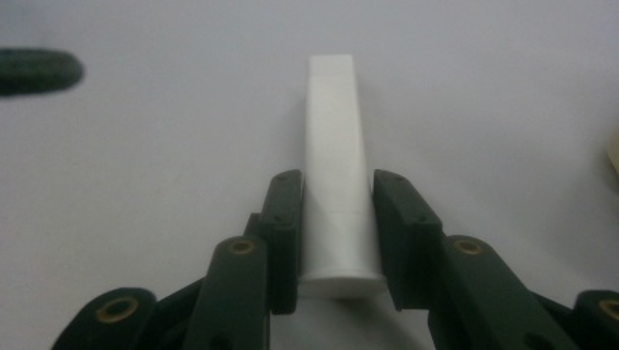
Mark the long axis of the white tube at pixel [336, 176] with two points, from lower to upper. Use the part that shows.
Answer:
[345, 297] and [327, 56]
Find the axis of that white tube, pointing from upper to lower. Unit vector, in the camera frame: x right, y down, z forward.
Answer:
[0.02, 0.86, -0.51]
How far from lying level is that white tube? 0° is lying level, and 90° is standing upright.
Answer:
1 degree
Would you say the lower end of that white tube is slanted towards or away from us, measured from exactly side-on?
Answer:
towards
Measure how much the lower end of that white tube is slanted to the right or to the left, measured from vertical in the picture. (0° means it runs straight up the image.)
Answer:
right by 4 degrees
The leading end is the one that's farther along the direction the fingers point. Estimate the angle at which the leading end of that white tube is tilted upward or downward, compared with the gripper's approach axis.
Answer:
up by 41 degrees
